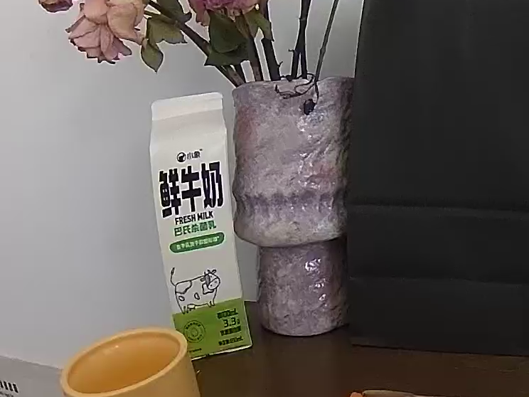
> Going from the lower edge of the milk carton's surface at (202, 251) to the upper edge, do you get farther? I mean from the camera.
no
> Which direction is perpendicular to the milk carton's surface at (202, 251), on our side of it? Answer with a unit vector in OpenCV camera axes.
(0.15, 0.11, -0.98)
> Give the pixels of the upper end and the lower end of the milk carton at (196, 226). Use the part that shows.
(194, 95) and (213, 357)
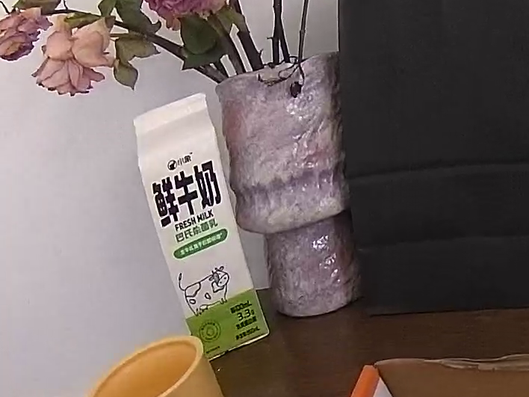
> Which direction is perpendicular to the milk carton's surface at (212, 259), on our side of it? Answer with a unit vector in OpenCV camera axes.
(0.16, 0.13, -0.98)
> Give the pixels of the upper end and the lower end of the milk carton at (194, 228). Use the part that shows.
(169, 103) and (231, 351)
